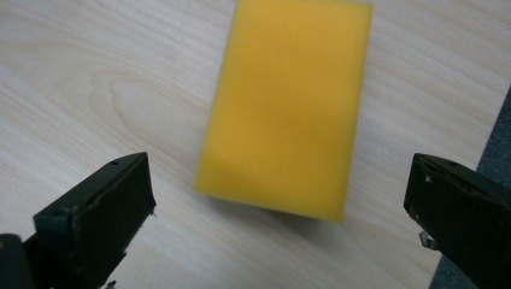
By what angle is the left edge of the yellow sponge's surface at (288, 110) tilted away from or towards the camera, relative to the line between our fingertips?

0°.

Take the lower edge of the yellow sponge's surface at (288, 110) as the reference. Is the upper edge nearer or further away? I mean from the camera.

Further away.

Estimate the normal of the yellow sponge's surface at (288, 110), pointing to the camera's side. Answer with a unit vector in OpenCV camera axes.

[0.01, -0.17, -0.99]

